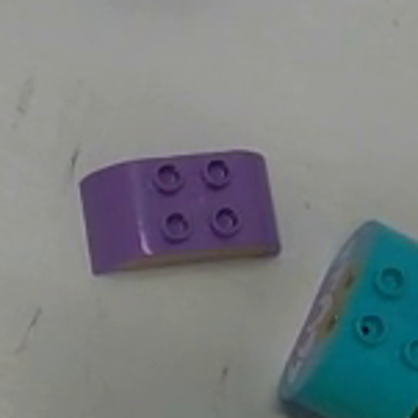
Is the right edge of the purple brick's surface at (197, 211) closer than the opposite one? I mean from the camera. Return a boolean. False
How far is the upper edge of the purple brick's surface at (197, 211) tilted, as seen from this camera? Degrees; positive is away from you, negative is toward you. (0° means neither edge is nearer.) 15
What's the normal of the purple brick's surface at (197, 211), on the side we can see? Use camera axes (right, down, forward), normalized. (0.31, -0.25, -0.92)
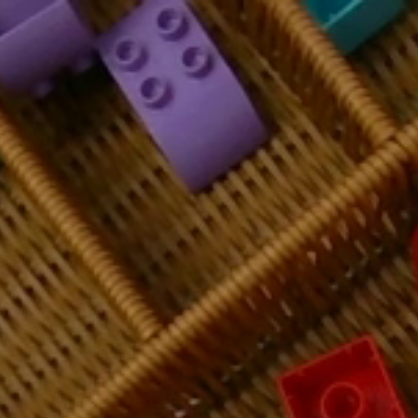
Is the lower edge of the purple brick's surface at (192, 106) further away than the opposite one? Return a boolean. False
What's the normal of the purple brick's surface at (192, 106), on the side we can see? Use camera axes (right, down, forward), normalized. (-0.11, -0.18, -0.98)
